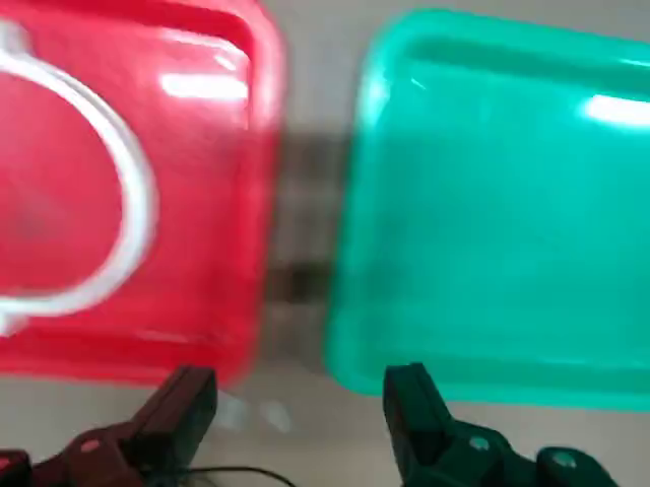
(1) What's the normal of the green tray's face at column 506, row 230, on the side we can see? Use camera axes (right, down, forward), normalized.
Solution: (0.06, 0.30, -0.95)
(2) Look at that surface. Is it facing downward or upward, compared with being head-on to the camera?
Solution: down
